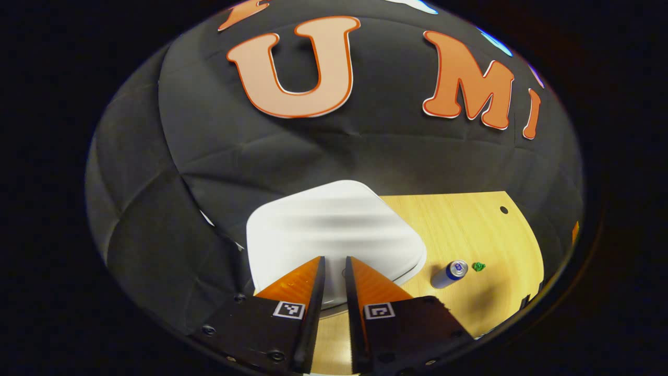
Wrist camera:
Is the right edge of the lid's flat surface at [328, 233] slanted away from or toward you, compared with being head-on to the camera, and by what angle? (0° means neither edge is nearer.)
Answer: Toward by 7°.
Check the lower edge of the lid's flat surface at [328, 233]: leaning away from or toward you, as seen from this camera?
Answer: Toward.
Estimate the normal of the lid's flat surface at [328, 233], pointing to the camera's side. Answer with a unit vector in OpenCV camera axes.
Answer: [-0.07, -0.77, -0.63]
